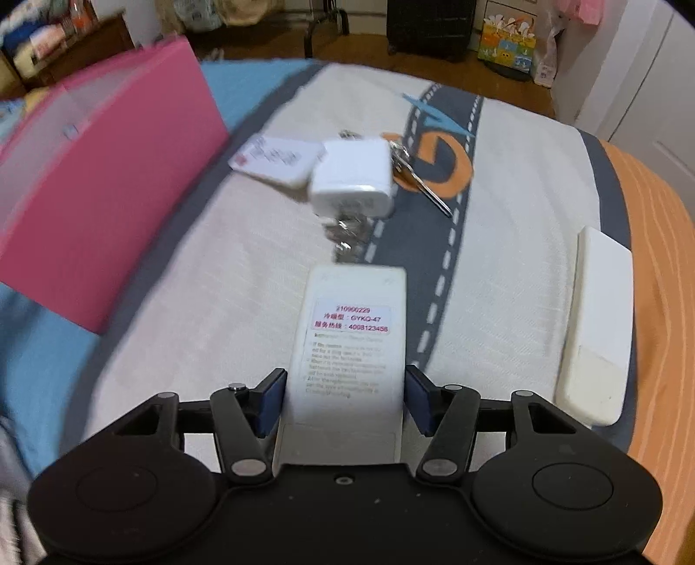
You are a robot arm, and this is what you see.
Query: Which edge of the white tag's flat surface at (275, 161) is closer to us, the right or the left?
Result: The right edge.
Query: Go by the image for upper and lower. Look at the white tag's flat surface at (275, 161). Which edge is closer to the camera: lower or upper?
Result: The lower edge.
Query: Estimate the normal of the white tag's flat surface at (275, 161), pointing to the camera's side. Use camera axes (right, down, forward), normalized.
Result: [-0.32, -0.41, -0.85]
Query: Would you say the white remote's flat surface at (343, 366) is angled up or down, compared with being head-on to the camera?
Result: Up.
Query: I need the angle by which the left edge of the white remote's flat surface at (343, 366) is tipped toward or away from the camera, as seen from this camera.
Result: 3° away from the camera.
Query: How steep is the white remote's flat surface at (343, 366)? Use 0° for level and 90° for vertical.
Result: 10°.
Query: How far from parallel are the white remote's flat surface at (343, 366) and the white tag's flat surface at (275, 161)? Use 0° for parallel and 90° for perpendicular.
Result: 19°.
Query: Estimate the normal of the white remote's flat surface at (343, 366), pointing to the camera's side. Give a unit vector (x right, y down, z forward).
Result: [-0.04, -0.59, -0.81]
